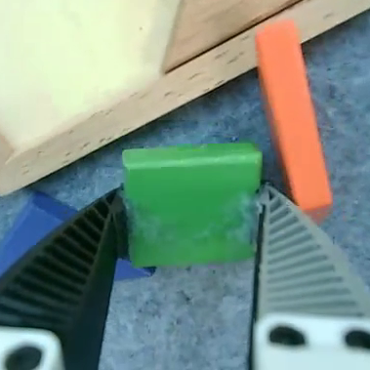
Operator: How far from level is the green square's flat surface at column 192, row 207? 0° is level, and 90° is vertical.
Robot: 4°.
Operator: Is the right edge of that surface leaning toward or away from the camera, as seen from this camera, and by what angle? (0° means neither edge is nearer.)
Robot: Away by 4°.
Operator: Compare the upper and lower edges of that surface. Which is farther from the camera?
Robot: Lower.
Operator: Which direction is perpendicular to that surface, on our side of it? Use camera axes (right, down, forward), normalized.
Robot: (0.04, 0.49, -0.87)
